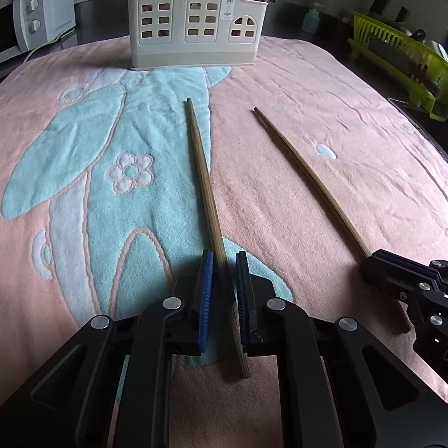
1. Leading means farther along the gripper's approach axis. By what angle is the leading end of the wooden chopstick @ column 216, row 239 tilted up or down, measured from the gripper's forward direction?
Up by 40°.
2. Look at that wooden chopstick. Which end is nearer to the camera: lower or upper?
The lower end.
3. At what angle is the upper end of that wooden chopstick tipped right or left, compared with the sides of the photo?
Left by 12°.
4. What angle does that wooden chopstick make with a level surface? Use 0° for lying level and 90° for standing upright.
1°.
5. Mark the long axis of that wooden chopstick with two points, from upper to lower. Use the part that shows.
column 189, row 98 and column 247, row 377
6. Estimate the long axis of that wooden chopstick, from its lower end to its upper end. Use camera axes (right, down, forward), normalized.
[-0.20, -0.86, 0.47]
